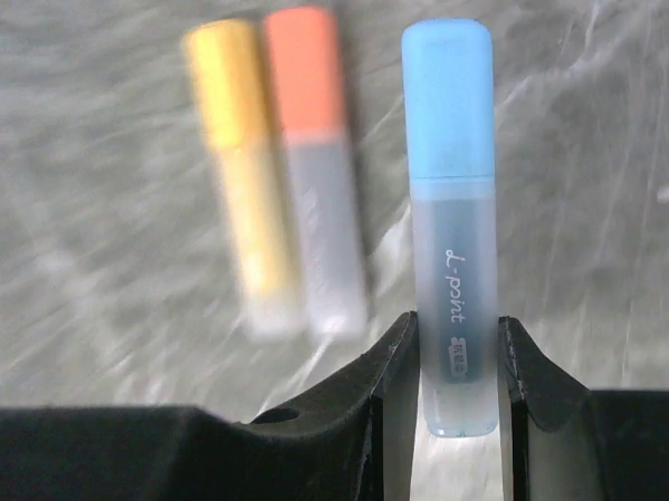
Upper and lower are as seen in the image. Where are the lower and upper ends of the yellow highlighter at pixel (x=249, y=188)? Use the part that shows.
(x=283, y=337) and (x=211, y=19)
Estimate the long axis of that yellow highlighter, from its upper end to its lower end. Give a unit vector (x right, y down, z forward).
(0.19, 0.98, 0.10)
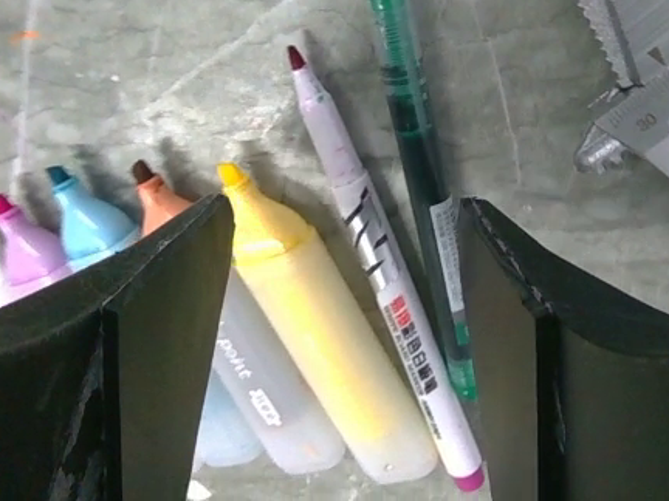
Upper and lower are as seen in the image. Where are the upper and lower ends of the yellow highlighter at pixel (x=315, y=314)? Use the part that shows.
(x=225, y=161) and (x=415, y=483)
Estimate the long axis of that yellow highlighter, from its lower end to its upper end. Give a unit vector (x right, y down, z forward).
(-0.46, -0.81, -0.37)
